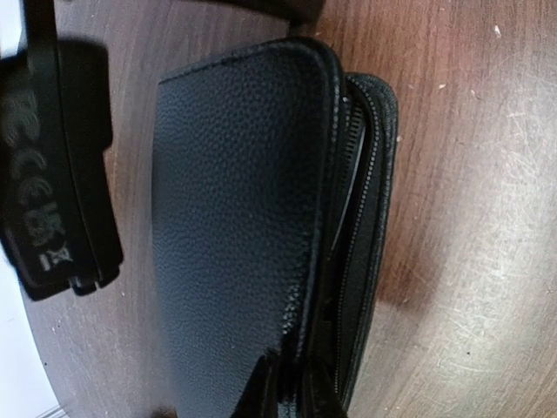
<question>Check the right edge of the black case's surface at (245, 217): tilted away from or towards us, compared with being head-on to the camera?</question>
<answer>Towards</answer>
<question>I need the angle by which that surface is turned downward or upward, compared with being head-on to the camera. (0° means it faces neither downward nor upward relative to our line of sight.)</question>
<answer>Down by 8 deg</answer>
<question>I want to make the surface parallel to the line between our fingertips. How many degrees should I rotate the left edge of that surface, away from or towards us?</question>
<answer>Turn it towards us by 42 deg</answer>
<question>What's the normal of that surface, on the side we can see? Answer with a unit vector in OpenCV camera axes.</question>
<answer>[-0.69, 0.07, -0.72]</answer>
